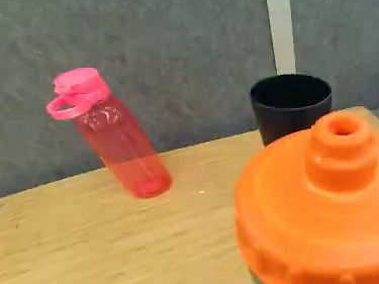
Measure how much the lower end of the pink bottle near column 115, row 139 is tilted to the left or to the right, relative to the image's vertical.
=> 34° right
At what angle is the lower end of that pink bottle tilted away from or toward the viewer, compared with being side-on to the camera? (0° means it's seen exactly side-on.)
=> 24° away
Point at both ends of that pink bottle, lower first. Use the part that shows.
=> column 155, row 195 and column 69, row 70
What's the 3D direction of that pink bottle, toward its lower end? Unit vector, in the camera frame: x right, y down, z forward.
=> x=0.31, y=0.84, z=0.45
